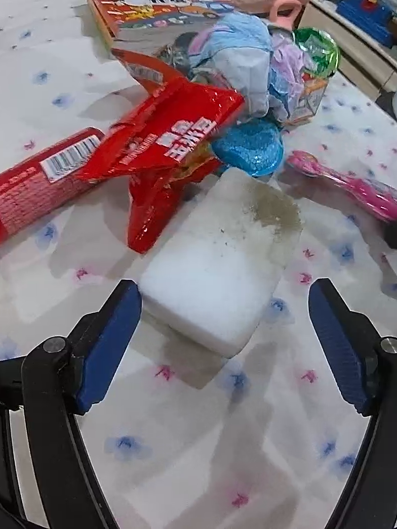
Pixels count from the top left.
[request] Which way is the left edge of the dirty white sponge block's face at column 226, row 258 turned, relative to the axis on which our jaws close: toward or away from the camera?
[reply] Toward the camera.
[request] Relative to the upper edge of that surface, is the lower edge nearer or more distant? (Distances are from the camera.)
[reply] Nearer.
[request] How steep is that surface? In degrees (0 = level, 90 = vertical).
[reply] 5°.
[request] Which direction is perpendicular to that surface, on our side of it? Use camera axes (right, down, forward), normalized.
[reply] x=0.10, y=-0.33, z=-0.94
